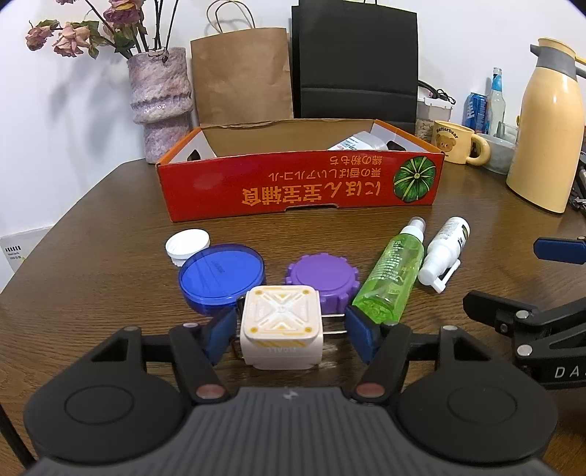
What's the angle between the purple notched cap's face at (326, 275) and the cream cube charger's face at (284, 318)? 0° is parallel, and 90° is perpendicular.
2°
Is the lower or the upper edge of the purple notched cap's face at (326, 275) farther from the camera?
upper
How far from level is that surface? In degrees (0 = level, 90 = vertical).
1°
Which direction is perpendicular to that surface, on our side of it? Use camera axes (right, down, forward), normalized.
[-0.05, -0.84, -0.54]
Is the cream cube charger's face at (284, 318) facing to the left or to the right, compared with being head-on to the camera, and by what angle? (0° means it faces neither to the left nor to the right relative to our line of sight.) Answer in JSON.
{"direction": "left", "degrees": 5}
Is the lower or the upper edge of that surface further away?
upper
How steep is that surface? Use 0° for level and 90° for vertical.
3°
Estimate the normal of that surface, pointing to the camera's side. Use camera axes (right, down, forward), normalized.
[-0.05, -0.86, -0.52]
